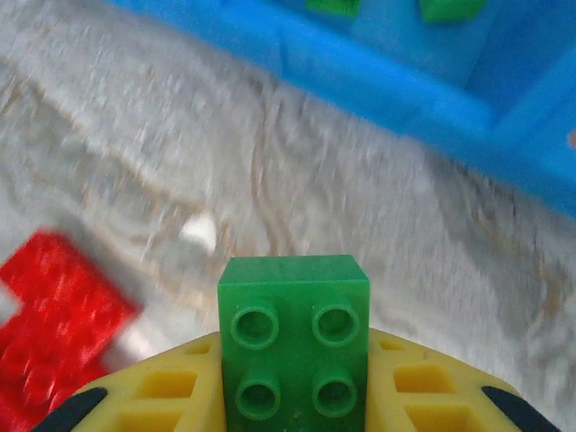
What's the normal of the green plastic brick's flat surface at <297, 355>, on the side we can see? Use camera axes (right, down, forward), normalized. x=0.06, y=0.09, z=-0.99
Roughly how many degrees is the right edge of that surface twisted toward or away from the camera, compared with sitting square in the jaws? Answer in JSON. {"direction": "away", "degrees": 4}
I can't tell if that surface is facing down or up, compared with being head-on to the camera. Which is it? down
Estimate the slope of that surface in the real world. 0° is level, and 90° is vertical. 13°
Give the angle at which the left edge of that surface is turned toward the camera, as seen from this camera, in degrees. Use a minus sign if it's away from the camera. 5
